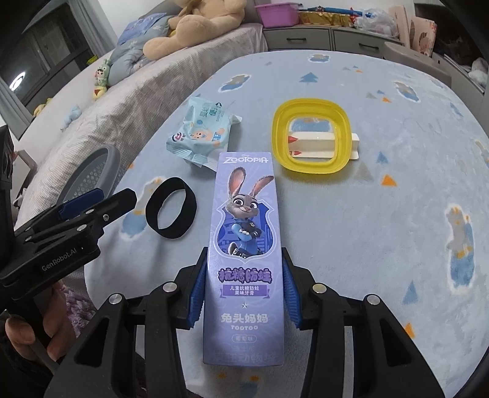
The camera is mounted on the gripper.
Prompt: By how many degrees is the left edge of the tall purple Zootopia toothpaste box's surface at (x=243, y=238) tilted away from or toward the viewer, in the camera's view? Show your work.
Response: Normal (right, down, forward): x=-0.03, y=-0.55, z=-0.83
Result: 2 degrees away.

